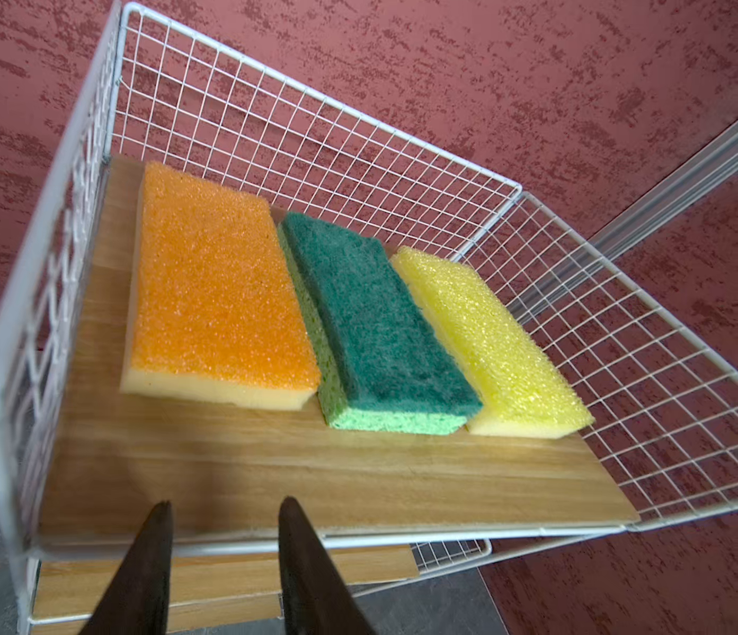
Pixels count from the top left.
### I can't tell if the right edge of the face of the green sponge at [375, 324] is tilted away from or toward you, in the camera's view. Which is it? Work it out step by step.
Normal (right, down, forward): (0.59, -0.64, -0.49)
Result: Away

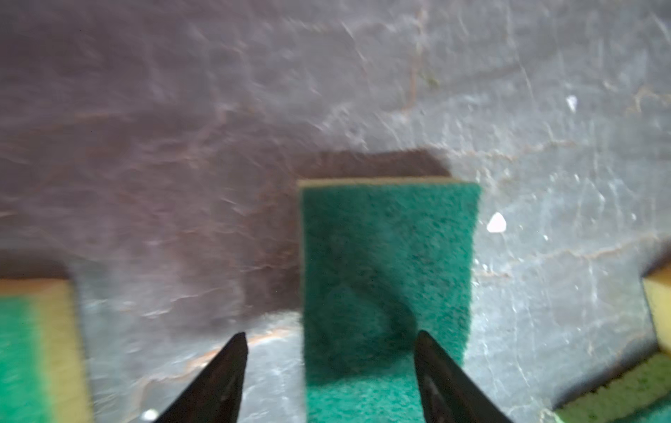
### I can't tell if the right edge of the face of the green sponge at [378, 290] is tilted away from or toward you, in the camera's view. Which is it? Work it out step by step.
Normal (right, down, forward): (0.08, 0.17, -0.98)
Result: Away

